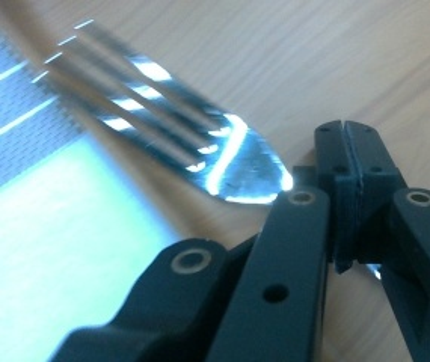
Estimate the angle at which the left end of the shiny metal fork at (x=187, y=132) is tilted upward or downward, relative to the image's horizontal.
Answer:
33° up.
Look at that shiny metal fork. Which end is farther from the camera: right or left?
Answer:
Left.
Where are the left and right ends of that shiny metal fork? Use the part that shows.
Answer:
(x=56, y=48) and (x=285, y=195)
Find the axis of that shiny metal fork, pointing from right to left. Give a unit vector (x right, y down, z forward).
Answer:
(-0.83, -0.55, 0.09)
